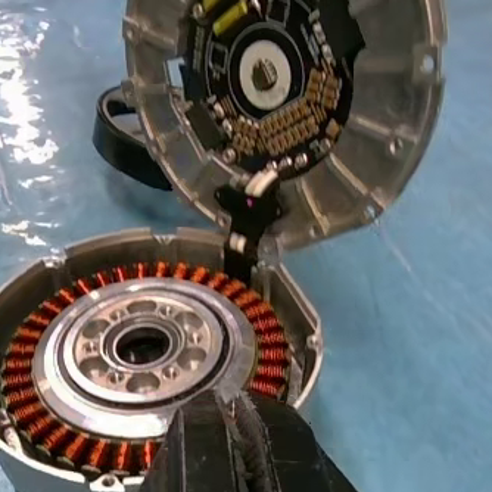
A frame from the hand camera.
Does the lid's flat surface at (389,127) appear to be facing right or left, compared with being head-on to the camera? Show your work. Normal (right, down, forward): x=-0.61, y=0.27, z=-0.75
Result: Left
